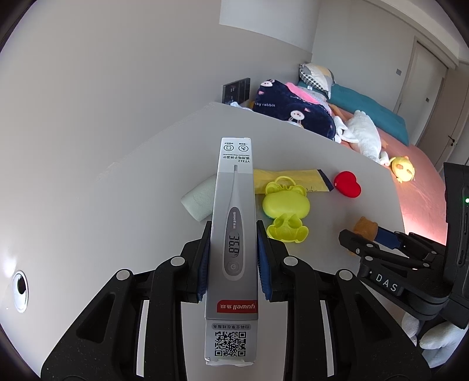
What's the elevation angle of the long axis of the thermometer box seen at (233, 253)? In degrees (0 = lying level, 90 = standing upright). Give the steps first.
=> Ends: lower (231, 366); upper (235, 137)
Axis, upper to lower (right, down, forward): [-0.02, 0.81, -0.58]
Up: [0.09, -0.67, -0.74]
Result: 7 deg
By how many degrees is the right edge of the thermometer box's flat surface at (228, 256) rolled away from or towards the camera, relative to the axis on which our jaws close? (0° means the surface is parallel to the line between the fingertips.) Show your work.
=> Normal (right, down, forward): [0.06, -0.58, -0.81]
Line between the fingertips: [1.00, 0.01, 0.01]
Result: away by 3 deg
